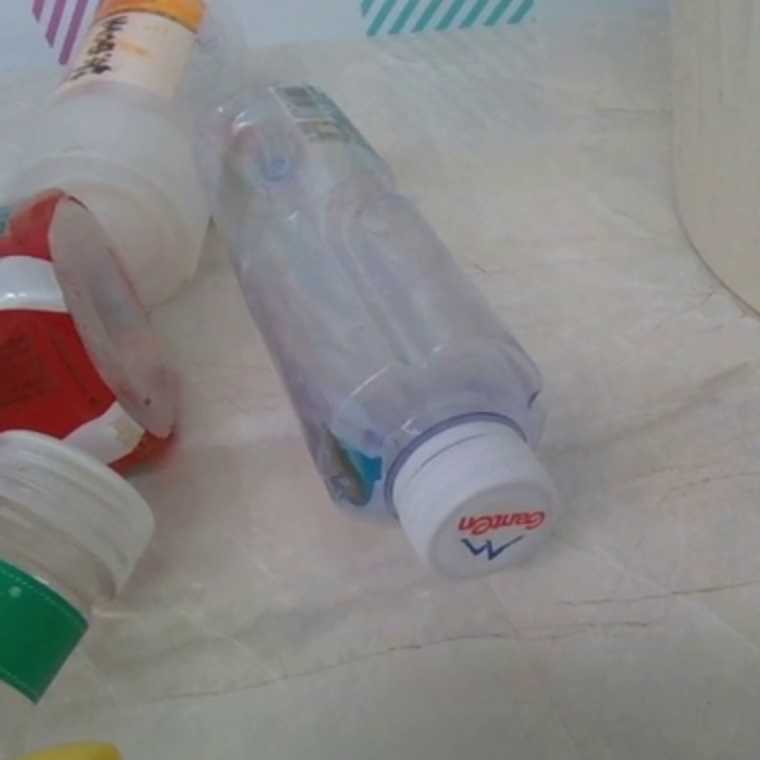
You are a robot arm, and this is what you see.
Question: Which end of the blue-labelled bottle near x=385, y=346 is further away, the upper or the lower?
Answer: upper

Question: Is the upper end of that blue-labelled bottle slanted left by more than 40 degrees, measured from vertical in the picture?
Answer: no

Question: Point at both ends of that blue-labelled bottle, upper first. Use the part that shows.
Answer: x=248, y=90 and x=505, y=569

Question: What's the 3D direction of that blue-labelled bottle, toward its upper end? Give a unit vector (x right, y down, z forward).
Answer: [-0.32, -0.63, 0.71]

